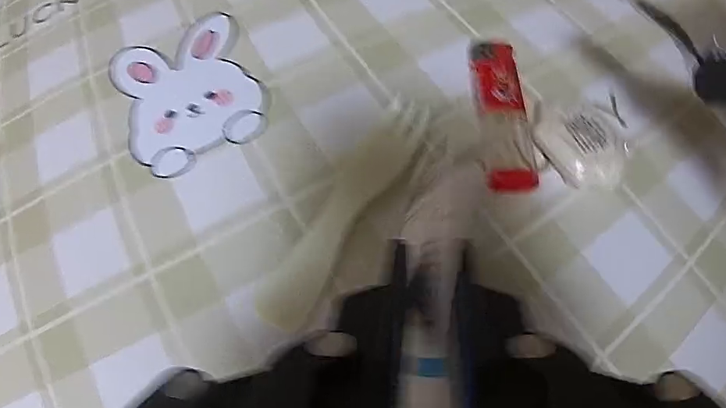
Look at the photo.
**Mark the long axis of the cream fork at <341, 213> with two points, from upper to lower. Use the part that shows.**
<416, 102> and <269, 323>

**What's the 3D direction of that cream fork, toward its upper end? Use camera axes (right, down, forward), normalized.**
x=0.50, y=-0.77, z=0.39

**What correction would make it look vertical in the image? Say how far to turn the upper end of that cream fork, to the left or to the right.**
Turn it to the left by 34 deg

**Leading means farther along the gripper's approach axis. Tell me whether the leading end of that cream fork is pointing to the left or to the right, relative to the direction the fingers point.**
To the right

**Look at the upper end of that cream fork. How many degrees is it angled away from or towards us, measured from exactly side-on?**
Away from us by 22 deg

